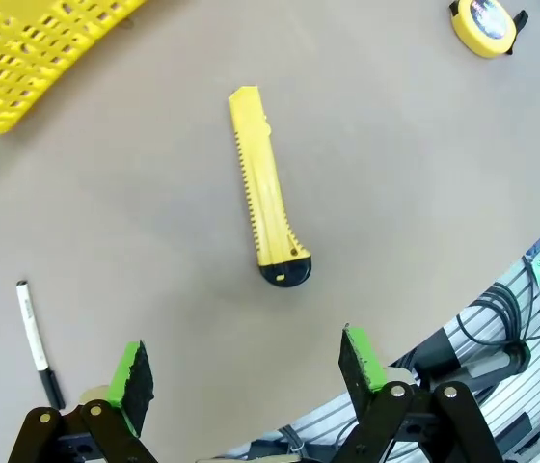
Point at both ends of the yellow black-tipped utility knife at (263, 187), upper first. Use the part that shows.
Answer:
(239, 87) and (285, 288)
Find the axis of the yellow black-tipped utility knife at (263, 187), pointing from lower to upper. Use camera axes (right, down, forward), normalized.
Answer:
[-0.21, -0.97, -0.09]
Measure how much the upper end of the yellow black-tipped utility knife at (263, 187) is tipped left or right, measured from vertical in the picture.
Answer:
Left by 13°
